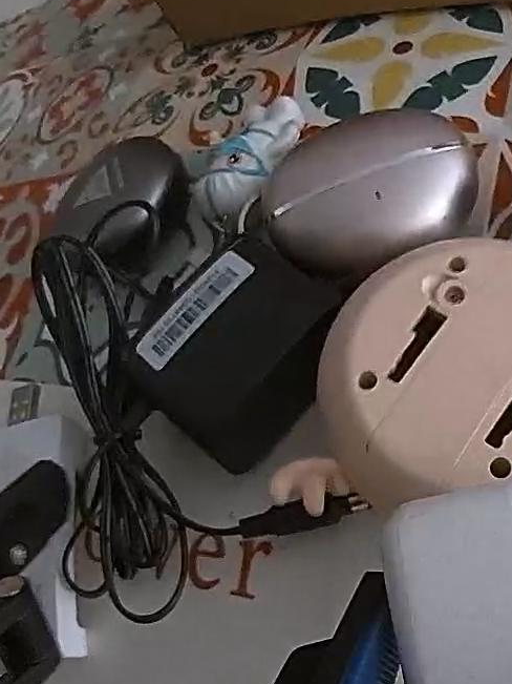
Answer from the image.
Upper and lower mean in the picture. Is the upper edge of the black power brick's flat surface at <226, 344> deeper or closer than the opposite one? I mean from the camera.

deeper

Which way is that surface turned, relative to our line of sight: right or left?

left

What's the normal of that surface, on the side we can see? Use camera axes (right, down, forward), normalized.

x=-0.29, y=-0.47, z=-0.83

